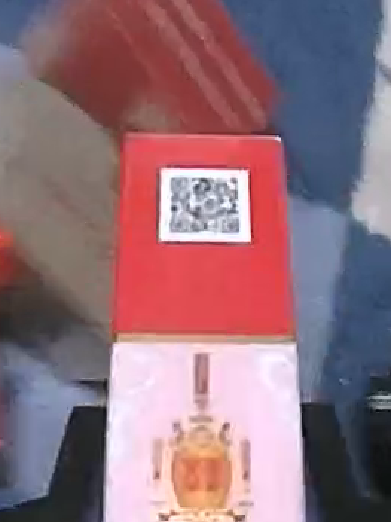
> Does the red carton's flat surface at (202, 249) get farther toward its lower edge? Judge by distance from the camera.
no
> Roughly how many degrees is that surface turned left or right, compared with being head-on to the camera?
right by 2°
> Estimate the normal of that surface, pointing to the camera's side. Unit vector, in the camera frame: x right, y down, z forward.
[0.03, -0.49, -0.87]
